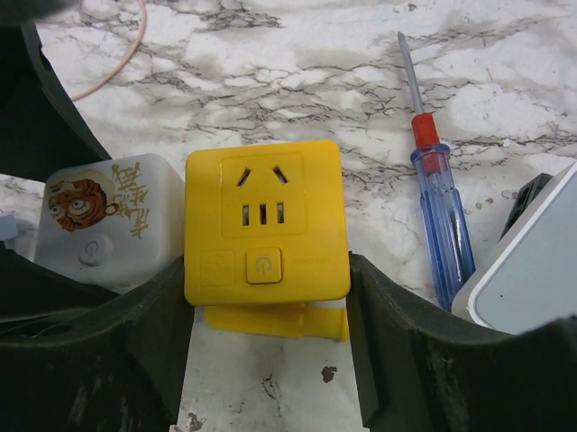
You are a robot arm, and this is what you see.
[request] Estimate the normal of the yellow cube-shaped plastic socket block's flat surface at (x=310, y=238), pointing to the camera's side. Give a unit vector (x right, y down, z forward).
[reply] (-0.11, -0.27, -0.96)
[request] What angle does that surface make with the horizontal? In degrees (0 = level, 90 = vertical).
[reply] 4 deg.
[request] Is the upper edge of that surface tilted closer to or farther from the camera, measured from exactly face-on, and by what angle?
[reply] 12 deg farther.
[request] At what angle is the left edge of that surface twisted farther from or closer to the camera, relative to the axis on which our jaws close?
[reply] 5 deg farther.
